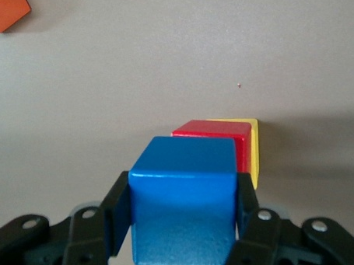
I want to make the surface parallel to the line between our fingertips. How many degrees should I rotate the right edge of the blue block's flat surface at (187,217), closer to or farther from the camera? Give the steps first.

Normal (right, down, forward): (-0.14, 0.26, -0.96)
Line between the fingertips: (1.00, -0.01, -0.09)
Result: Turn it farther from the camera by 3 degrees.

